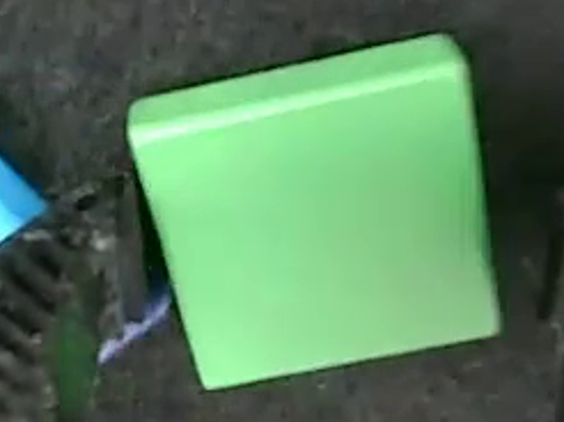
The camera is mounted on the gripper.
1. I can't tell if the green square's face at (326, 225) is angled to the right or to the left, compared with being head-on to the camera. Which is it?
Right
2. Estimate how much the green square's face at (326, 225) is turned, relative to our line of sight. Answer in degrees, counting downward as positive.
31
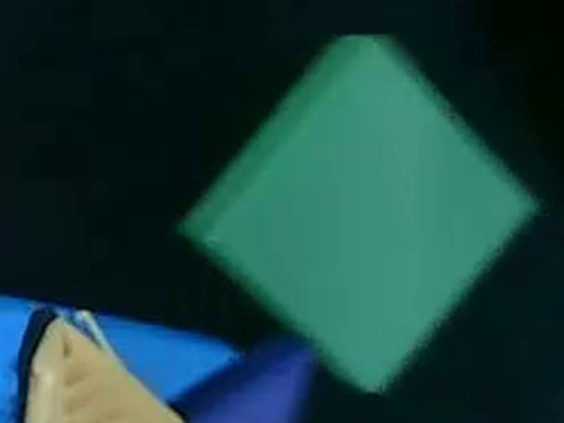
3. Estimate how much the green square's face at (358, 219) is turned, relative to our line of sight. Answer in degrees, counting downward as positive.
13
